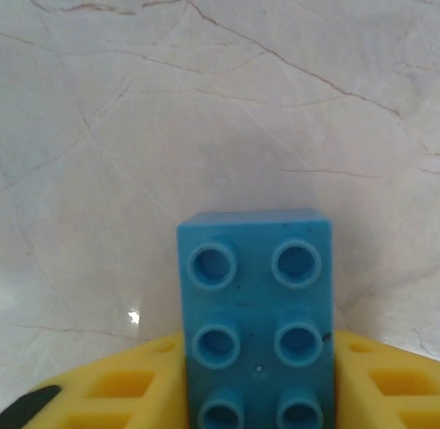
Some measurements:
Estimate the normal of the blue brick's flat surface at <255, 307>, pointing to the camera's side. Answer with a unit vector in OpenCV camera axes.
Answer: (-0.10, 0.09, -0.99)
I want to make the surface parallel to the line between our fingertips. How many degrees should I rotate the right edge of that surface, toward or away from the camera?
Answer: 0°
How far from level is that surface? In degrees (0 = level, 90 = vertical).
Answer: 2°
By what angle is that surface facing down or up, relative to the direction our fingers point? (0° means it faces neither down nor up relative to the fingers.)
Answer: 21° up
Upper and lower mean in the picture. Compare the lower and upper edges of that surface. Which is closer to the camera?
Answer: Upper
